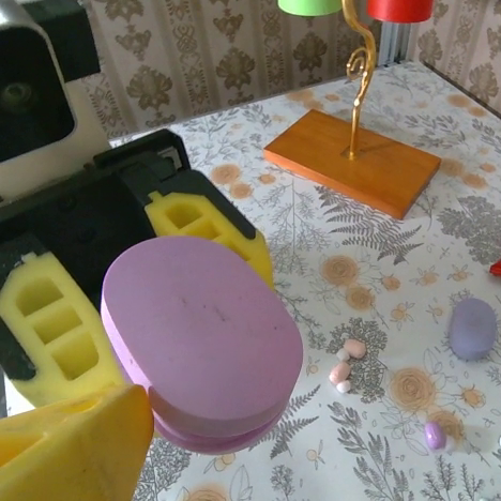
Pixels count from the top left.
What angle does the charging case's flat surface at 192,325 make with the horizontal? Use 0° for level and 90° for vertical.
17°
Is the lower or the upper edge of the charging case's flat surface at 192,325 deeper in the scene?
the upper edge
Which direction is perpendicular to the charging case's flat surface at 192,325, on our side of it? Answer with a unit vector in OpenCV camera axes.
x=0.16, y=-0.70, z=-0.70
